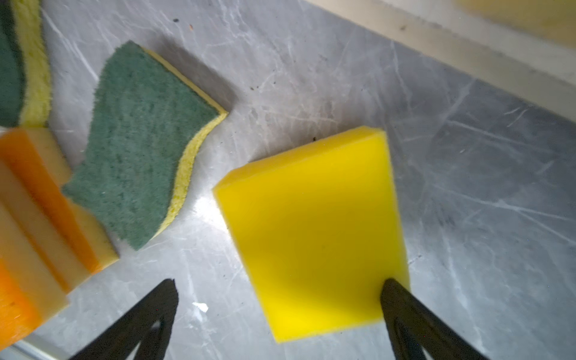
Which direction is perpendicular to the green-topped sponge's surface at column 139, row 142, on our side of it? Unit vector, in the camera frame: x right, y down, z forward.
[-0.11, 0.19, -0.98]
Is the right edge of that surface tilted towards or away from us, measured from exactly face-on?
towards
